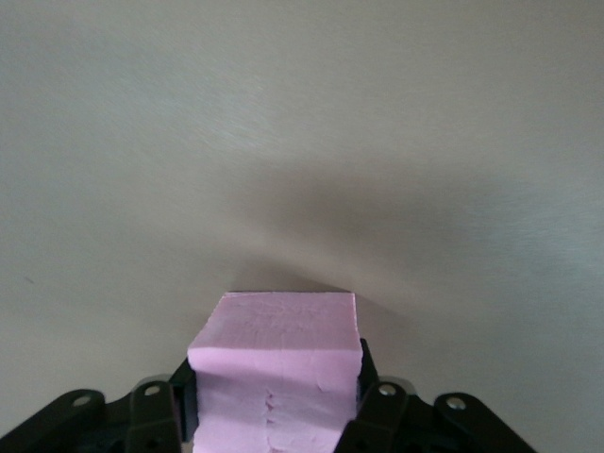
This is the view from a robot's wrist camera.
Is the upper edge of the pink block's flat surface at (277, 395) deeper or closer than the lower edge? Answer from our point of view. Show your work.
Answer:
Normal (right, down, forward): [-0.04, 0.15, -0.99]
Result: Closer
